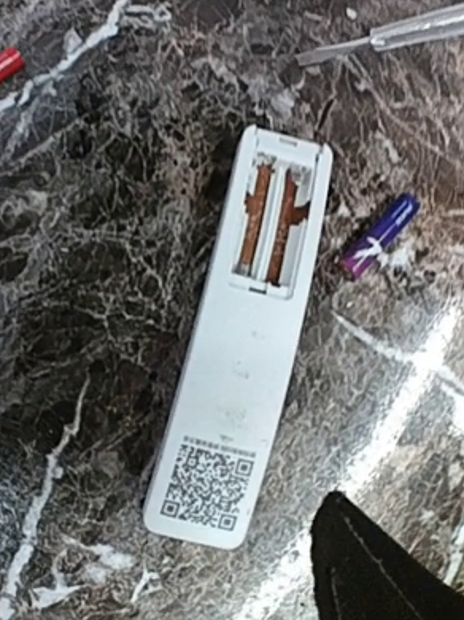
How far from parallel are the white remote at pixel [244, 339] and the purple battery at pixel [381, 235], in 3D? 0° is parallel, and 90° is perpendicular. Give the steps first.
Ends: upper [285, 133]; lower [190, 542]
Axis, lower to upper (right, down, forward): (0.22, -0.96, 0.17)
Other ends: upper [415, 197]; lower [347, 271]
Other axis, lower to upper: (0.72, -0.66, 0.20)
Result: 34°.
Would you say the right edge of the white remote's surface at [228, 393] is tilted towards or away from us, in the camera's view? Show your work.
Normal (right, down, forward): (0.15, -0.12, -0.98)
Result: Away.
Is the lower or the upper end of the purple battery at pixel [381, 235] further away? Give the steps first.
Ends: upper [415, 197]; lower [347, 271]
Axis, lower to upper (right, down, forward): (0.72, -0.66, 0.20)
Result: Upper.
